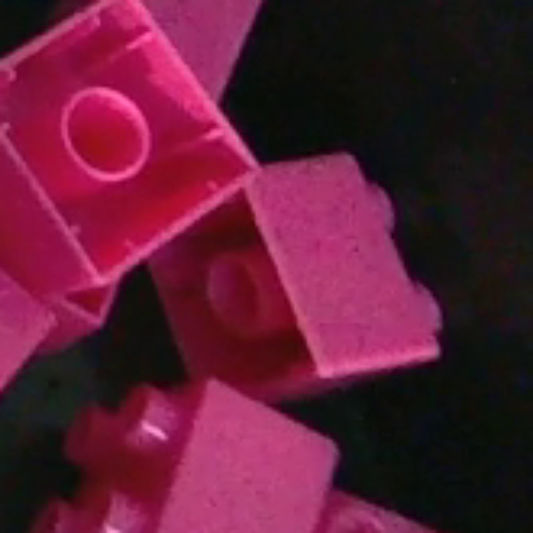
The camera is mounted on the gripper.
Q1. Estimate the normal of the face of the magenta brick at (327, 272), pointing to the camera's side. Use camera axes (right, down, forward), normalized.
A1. [0.50, -0.30, -0.82]

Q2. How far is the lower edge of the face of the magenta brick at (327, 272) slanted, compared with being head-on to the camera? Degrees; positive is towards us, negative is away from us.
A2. 20

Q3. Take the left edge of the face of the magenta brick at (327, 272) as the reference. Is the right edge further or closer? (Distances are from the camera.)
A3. further

